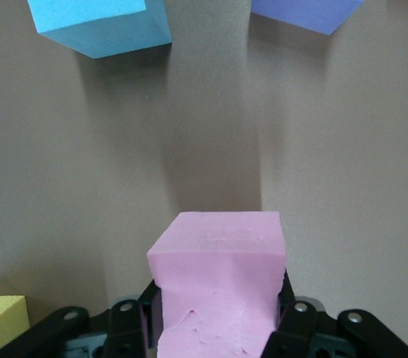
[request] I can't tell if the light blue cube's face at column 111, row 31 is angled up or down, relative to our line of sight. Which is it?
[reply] Down.
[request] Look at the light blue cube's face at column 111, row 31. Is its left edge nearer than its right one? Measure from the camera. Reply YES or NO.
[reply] YES
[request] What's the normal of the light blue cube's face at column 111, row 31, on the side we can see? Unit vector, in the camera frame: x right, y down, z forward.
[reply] [0.21, 0.97, 0.14]
